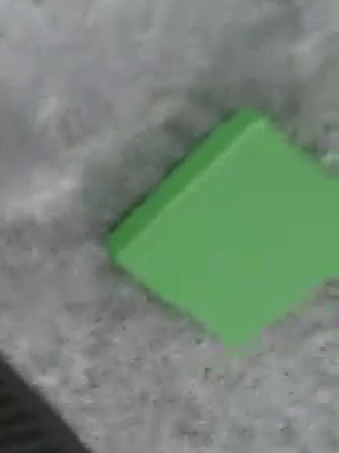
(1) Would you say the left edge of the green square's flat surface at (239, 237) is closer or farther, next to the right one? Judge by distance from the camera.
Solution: Closer.
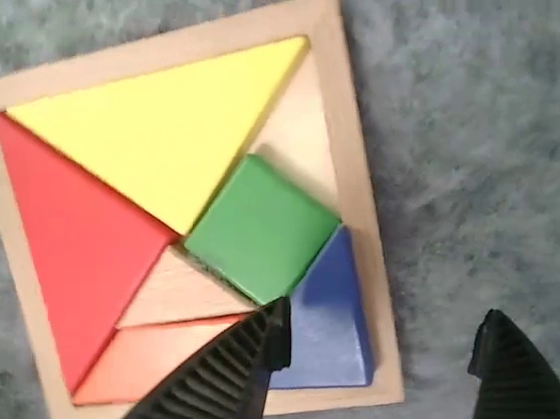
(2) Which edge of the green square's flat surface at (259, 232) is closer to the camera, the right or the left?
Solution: The right edge.
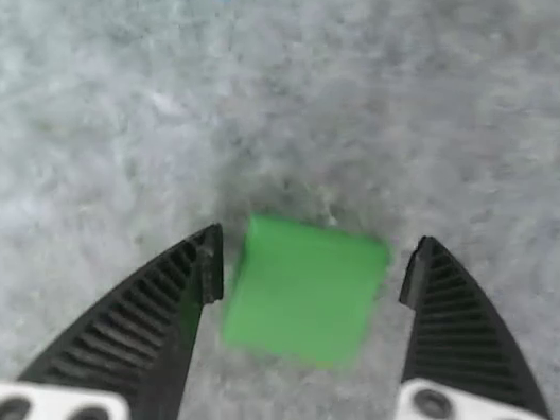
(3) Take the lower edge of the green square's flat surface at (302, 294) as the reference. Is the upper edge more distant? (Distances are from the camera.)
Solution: No.
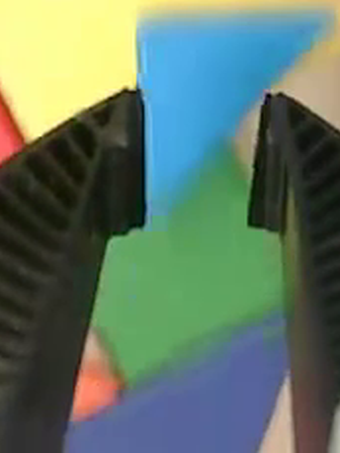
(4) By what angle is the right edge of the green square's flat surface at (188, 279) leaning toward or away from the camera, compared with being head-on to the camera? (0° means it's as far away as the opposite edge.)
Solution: Away from the camera by 1°.
